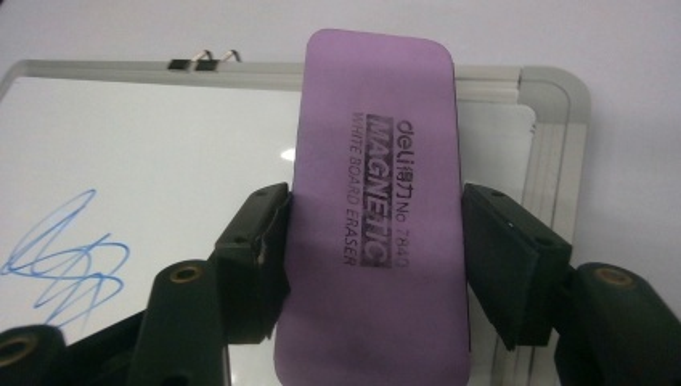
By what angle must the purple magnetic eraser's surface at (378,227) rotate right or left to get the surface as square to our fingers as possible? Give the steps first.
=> Normal (right, down, forward): x=0.00, y=-0.28, z=-0.96
Fingers: x=-0.01, y=-0.31, z=0.95
Result: turn it 1 deg right
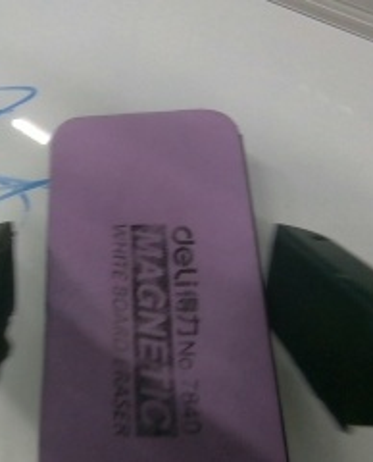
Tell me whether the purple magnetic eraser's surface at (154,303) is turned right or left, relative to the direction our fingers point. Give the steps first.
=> Normal (right, down, forward): x=0.09, y=-0.34, z=-0.93
Fingers: x=-0.20, y=-0.31, z=0.93
Result: left
